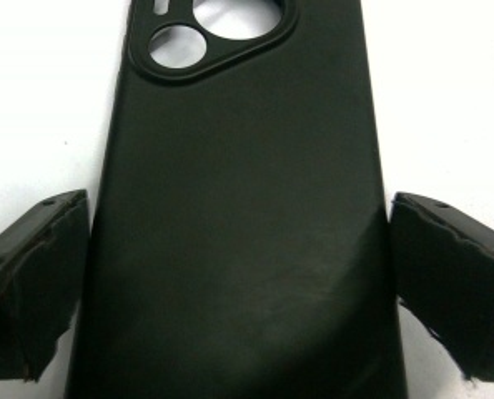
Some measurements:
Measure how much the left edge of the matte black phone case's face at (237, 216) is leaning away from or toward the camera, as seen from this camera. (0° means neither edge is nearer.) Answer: 7° toward.
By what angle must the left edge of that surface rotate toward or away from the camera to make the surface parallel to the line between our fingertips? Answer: Turn it 2° away from the camera.
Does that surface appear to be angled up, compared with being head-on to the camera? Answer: Yes.
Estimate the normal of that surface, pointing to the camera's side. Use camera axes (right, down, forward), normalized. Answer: (0.14, -0.32, -0.94)
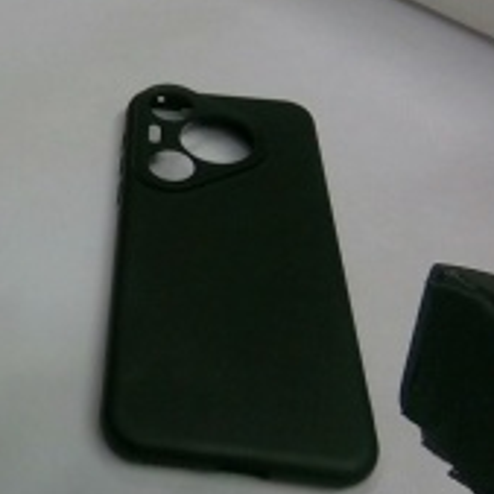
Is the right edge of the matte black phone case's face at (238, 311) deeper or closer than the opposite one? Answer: Deeper.
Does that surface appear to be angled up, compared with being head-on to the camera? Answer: Yes.
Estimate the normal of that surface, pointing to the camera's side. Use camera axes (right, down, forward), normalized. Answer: (0.26, -0.62, -0.74)
